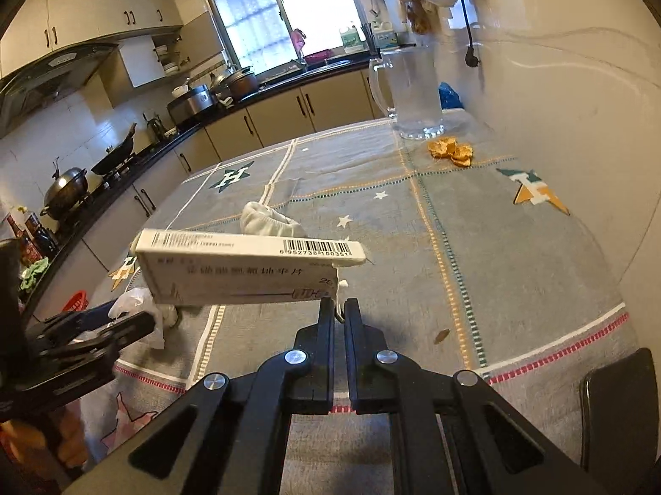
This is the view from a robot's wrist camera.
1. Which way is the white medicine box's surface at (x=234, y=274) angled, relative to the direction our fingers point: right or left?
right
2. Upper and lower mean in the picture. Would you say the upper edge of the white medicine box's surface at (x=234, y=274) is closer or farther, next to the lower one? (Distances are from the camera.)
closer
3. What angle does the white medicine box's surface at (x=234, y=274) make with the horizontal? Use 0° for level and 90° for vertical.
88°
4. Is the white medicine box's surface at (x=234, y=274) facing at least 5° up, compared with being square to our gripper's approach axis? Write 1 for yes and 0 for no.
0
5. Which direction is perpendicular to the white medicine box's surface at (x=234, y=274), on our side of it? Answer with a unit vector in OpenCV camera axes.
(0.33, 0.60, -0.73)
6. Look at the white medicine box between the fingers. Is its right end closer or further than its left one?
further
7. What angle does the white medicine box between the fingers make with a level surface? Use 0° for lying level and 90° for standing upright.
34°
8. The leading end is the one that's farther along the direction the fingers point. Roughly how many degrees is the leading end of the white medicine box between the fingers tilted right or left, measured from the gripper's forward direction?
66° right
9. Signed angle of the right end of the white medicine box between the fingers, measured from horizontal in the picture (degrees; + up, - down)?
-1
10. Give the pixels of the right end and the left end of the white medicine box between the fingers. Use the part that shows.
(x=367, y=271) and (x=131, y=266)
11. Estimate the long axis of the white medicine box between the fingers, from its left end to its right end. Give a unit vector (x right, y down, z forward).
(0.90, 0.03, 0.43)
